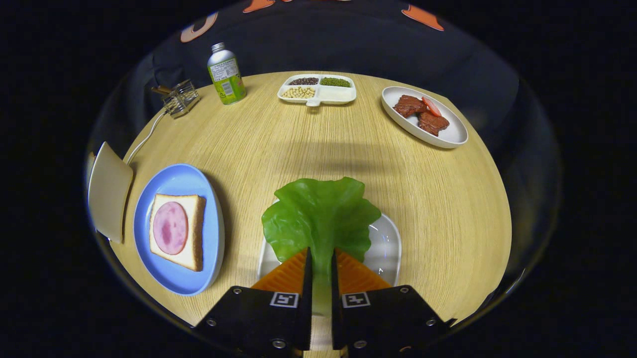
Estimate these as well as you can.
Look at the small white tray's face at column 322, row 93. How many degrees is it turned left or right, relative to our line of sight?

2 degrees left

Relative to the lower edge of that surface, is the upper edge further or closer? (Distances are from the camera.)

Further

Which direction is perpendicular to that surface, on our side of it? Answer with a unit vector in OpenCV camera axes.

x=-0.04, y=-0.47, z=-0.88

